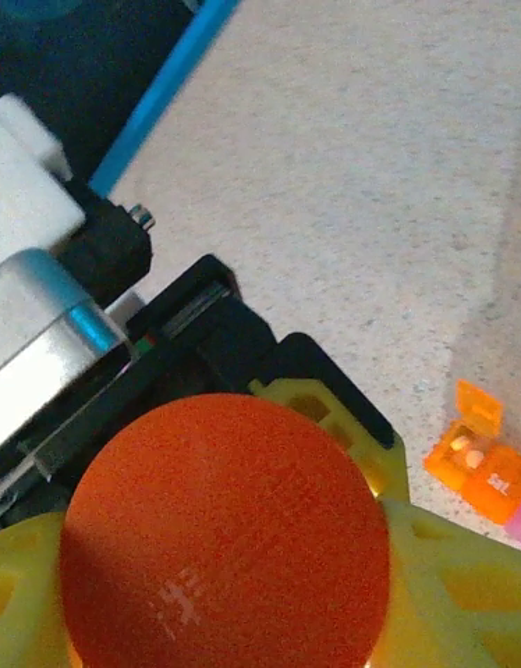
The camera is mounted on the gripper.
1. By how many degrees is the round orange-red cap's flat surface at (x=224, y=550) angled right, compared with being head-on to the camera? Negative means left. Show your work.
Normal (right, down, forward): x=0.07, y=-0.38, z=-0.92
Result: 1
